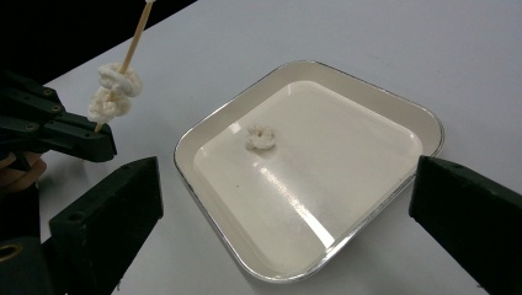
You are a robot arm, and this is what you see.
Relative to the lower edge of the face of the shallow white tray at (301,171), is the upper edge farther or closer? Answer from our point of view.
farther
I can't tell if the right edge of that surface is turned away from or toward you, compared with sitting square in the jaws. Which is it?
toward me
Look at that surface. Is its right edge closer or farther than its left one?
closer
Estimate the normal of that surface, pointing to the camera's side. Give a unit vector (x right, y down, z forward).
x=-0.28, y=-0.63, z=-0.73
